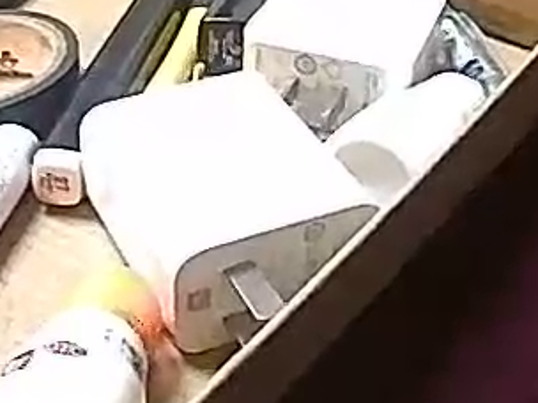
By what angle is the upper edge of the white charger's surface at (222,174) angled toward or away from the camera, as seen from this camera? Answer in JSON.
{"direction": "away", "degrees": 53}

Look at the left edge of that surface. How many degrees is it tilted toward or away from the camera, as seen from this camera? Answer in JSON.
{"direction": "none", "degrees": 0}

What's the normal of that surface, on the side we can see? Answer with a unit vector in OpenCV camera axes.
x=0.03, y=-0.79, z=-0.62

